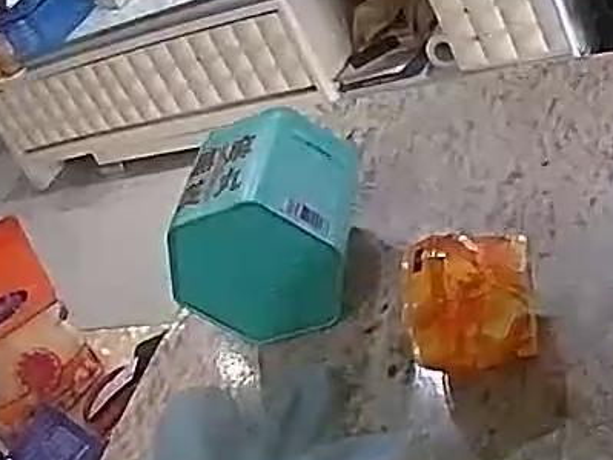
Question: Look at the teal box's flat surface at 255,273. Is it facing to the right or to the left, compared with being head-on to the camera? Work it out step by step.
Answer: Normal (right, down, forward): [-0.14, 0.65, -0.75]
Result: left

